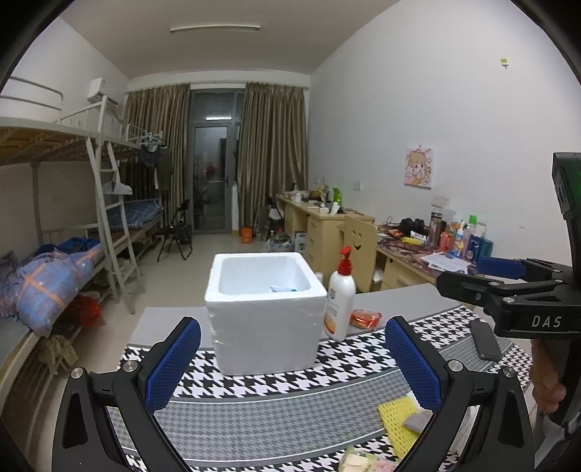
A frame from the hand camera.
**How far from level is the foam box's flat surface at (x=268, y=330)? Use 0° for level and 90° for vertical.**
89 degrees

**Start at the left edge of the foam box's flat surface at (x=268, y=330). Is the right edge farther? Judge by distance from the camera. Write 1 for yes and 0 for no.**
1

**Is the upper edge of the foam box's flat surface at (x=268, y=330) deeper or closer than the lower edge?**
Closer

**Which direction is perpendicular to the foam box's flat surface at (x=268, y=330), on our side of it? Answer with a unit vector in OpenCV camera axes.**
[0.21, 0.28, -0.94]

